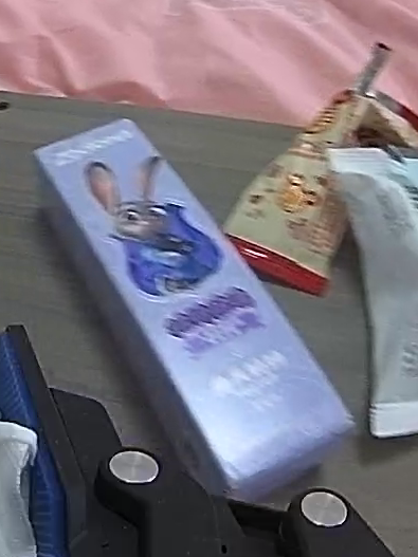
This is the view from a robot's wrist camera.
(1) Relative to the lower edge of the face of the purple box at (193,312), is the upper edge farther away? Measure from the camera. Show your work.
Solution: Normal (right, down, forward): (0.11, -0.60, -0.79)
Result: Yes.
